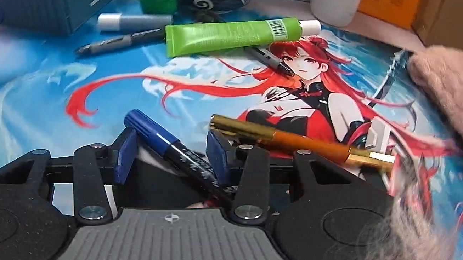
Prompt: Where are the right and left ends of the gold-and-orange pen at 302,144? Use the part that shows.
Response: 392,165 and 210,120

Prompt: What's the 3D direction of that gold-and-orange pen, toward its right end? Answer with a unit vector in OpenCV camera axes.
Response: [0.96, 0.27, 0.04]

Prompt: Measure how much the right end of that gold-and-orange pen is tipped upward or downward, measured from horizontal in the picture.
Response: downward by 14°

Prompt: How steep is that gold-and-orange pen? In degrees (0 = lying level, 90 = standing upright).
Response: 2°

